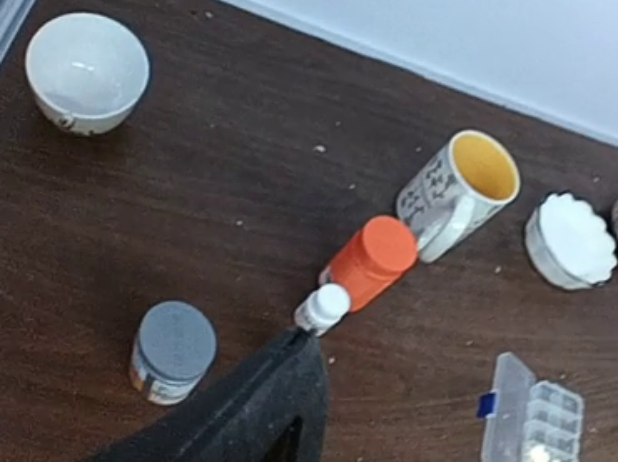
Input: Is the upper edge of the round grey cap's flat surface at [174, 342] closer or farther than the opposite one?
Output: Farther
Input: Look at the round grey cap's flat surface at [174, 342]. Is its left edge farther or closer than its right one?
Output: Closer
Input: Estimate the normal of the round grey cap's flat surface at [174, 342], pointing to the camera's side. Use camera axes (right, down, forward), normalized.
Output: (0.38, -0.41, -0.83)
